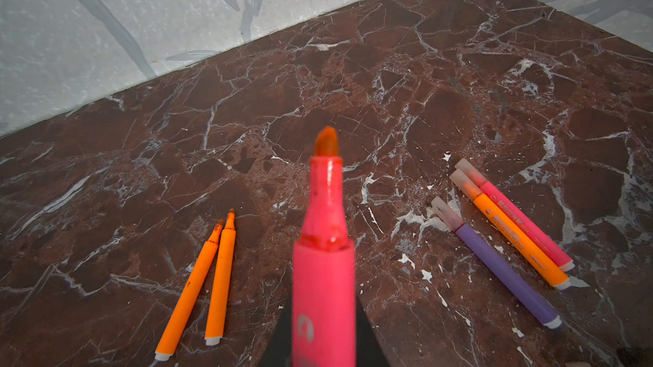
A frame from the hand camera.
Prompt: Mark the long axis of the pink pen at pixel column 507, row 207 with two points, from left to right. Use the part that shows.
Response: column 459, row 160 and column 571, row 269

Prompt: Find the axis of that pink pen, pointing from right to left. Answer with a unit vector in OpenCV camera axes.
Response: x=-0.48, y=-0.75, z=0.45

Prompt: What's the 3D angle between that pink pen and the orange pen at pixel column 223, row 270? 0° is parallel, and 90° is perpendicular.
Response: 24 degrees

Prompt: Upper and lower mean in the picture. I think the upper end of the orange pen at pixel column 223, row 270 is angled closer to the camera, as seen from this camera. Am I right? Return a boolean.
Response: False

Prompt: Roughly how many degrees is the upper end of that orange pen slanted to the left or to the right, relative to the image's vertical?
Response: 8 degrees right

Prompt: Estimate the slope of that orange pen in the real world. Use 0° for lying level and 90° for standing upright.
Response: 0 degrees

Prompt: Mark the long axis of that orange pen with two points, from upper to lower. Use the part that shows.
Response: column 231, row 209 and column 213, row 345

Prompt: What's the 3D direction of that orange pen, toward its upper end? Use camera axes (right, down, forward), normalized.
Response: x=-0.08, y=-0.88, z=0.47

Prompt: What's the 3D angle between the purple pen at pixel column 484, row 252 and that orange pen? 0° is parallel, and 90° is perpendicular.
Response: 29 degrees

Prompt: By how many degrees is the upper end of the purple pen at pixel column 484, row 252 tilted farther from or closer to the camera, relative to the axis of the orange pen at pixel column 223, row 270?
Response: 14 degrees closer

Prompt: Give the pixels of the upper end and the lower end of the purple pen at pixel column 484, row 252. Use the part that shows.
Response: column 432, row 200 and column 558, row 326

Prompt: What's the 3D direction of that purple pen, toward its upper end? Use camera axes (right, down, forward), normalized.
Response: x=-0.56, y=-0.71, z=0.44

